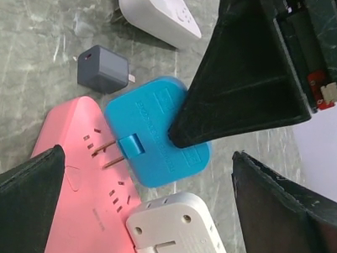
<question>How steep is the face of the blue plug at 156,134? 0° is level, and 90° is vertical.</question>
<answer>70°</answer>
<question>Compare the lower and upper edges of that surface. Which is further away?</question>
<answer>The lower edge</answer>
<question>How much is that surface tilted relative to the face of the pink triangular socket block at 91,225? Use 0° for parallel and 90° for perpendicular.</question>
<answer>81°</answer>
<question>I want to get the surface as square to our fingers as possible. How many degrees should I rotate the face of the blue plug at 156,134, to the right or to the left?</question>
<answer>Turn it 13° to the right</answer>
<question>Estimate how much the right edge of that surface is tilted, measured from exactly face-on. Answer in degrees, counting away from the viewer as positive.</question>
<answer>-12</answer>
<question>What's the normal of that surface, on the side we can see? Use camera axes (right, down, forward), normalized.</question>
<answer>(-0.17, 0.27, -0.95)</answer>
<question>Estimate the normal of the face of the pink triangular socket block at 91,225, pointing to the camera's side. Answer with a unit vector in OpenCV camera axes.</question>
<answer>(0.86, -0.31, -0.41)</answer>
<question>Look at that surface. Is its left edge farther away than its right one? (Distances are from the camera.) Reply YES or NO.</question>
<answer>NO</answer>
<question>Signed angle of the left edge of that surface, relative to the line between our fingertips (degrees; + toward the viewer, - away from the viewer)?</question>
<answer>58</answer>
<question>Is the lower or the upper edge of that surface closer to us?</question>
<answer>The lower edge</answer>
